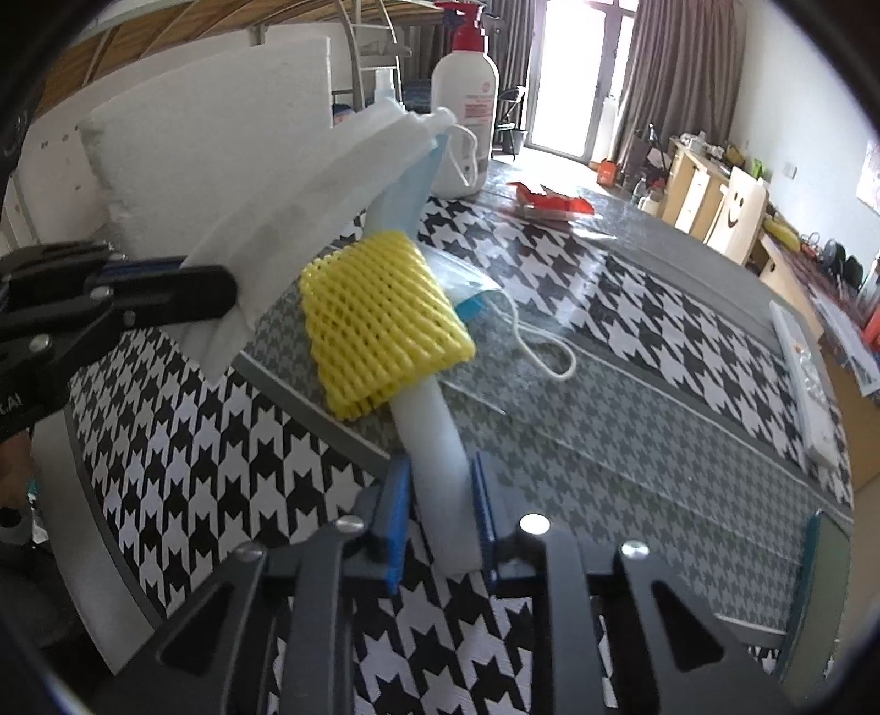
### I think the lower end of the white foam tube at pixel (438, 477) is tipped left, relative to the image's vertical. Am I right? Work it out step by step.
Ends: lower (463, 573); upper (415, 380)
Result: no

